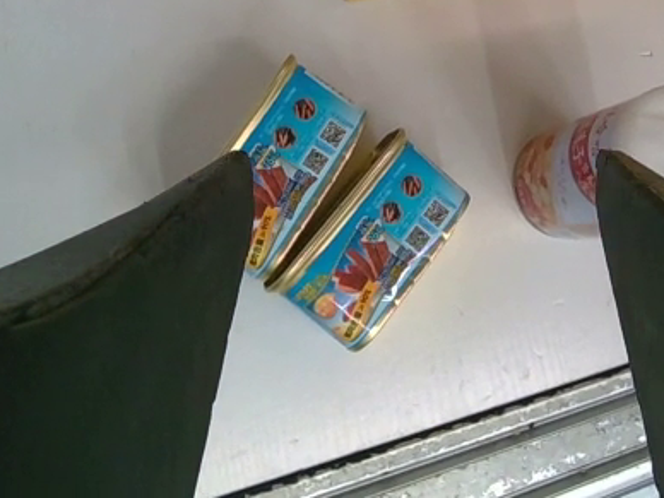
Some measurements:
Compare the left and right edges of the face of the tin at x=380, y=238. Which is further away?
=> right
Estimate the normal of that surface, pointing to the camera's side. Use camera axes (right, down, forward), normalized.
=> x=0.17, y=0.02, z=-0.99
